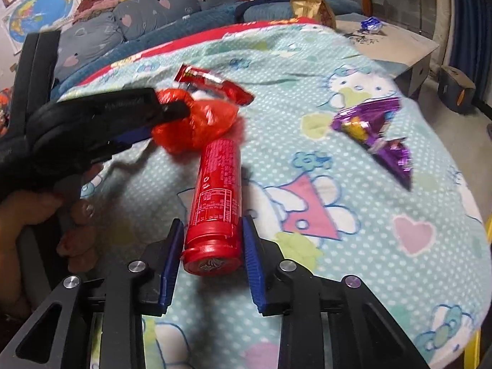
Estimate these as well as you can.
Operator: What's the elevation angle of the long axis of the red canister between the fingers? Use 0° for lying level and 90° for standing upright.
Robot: 8°
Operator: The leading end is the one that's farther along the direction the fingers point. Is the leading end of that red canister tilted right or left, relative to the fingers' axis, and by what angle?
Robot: right by 5°
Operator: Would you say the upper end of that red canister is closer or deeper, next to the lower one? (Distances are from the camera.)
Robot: deeper
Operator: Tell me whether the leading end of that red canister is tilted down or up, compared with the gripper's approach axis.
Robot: up
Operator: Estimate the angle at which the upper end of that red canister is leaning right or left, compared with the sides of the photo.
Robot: right by 4°
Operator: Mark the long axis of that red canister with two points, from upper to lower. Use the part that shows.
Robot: (220,137) and (210,276)
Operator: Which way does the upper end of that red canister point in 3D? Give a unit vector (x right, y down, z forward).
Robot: [-0.05, -0.69, 0.72]
